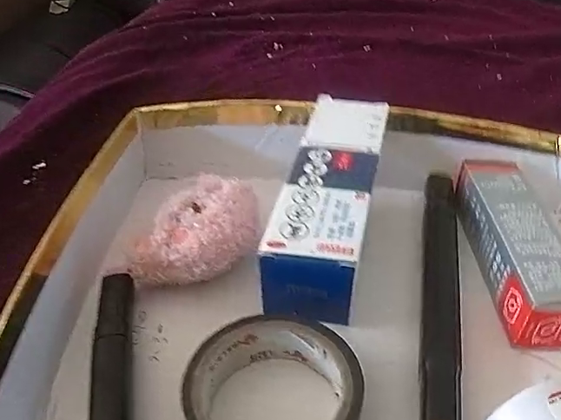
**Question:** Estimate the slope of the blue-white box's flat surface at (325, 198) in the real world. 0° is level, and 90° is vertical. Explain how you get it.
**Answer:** Normal (right, down, forward): x=-0.05, y=-0.76, z=-0.65
Up: x=-0.02, y=-0.78, z=-0.63
Result: 2 deg.

